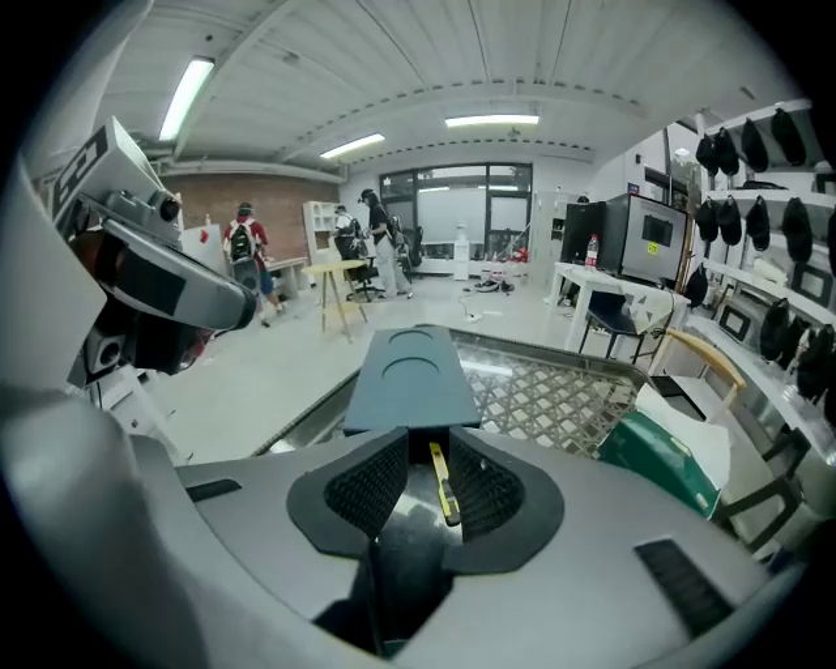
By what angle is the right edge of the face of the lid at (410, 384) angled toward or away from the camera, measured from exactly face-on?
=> 5° toward the camera.
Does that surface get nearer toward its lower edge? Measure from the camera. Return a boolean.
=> True
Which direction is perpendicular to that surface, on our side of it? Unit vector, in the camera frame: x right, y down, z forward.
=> (-0.04, -0.89, -0.46)
